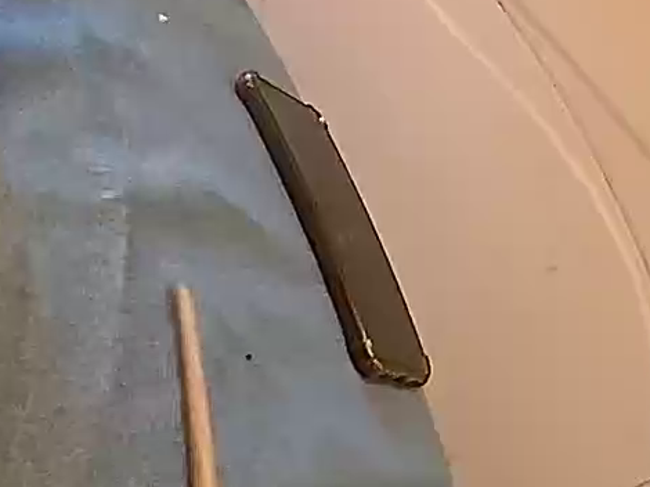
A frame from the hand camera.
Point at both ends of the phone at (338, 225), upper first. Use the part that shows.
(258, 64) and (401, 394)
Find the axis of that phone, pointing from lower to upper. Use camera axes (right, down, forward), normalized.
x=-0.38, y=-0.85, z=0.37
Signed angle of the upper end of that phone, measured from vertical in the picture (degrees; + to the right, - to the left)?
-24
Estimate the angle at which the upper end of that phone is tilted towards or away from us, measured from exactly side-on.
23 degrees away
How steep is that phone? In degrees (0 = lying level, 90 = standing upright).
0 degrees
